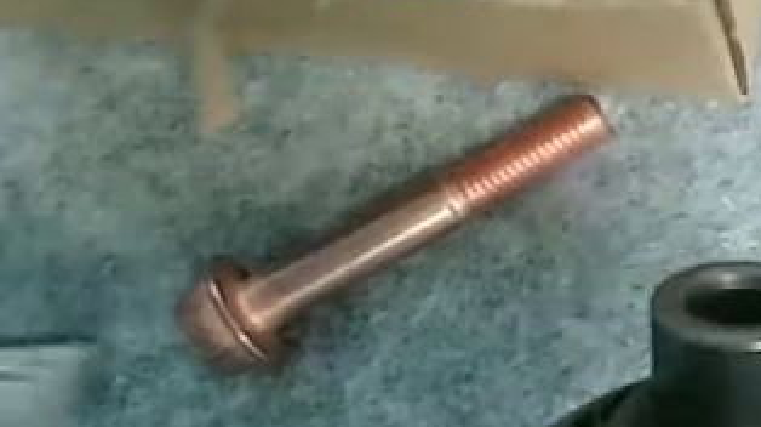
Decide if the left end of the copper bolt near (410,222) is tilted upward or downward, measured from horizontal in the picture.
down
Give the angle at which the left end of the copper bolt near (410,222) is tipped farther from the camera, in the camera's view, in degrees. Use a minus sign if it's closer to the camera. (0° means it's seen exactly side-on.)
8
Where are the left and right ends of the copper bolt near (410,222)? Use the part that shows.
(192,345) and (603,113)
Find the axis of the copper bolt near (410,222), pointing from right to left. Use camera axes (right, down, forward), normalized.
[-0.85, 0.51, 0.15]
